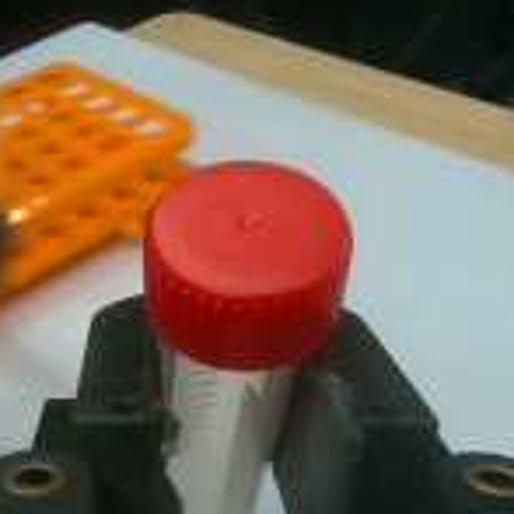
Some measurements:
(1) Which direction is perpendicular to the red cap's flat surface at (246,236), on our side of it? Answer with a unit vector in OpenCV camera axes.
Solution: [0.12, -0.66, -0.74]
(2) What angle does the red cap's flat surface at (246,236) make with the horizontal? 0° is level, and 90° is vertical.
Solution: 13 deg
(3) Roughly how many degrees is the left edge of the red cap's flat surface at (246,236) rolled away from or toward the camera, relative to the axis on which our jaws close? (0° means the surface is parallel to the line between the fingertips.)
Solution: 0 deg
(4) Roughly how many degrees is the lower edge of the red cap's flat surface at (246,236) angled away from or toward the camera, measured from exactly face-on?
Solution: 43 deg toward the camera
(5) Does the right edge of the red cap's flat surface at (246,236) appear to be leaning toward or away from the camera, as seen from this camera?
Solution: Away from the camera
